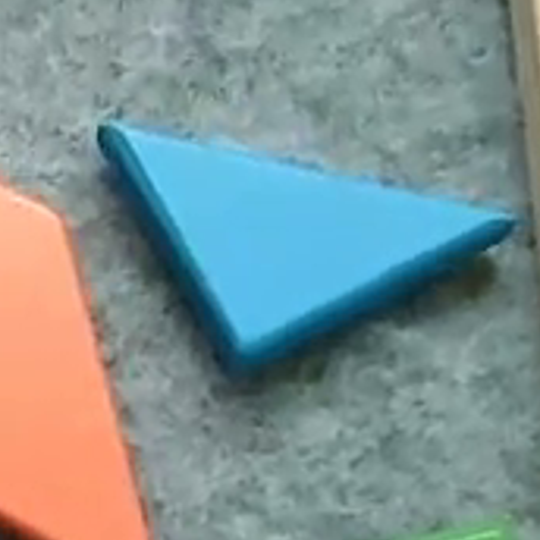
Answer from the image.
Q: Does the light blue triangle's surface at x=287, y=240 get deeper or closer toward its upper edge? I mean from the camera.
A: Deeper
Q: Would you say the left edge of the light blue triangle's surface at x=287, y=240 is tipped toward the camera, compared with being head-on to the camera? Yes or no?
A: Yes
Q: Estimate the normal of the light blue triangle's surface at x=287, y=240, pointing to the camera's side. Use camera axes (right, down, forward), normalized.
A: [0.13, -0.38, -0.92]
